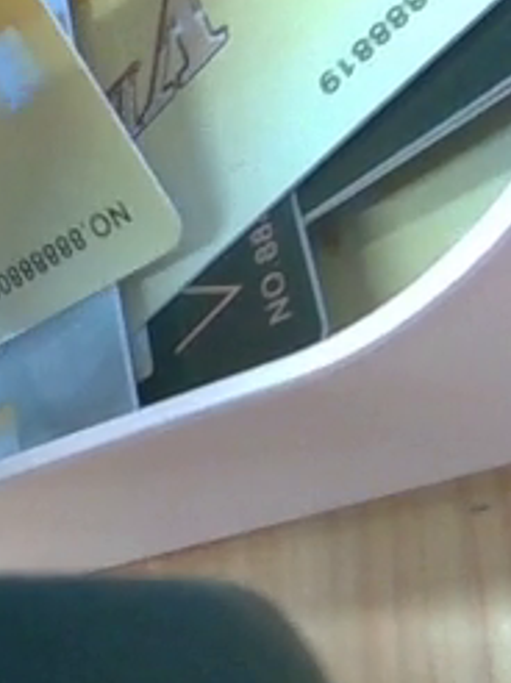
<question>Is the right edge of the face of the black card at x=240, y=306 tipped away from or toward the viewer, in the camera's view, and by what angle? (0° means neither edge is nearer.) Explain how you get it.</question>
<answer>Normal (right, down, forward): [-0.60, -0.20, -0.78]
Result: 38° toward the viewer</answer>
